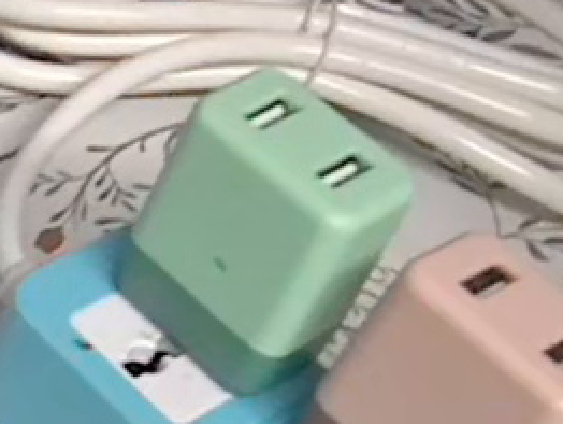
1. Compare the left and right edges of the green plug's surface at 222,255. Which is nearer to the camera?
Right
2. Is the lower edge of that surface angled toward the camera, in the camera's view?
No
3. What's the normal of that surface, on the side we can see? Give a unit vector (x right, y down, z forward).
[-0.59, 0.28, -0.76]
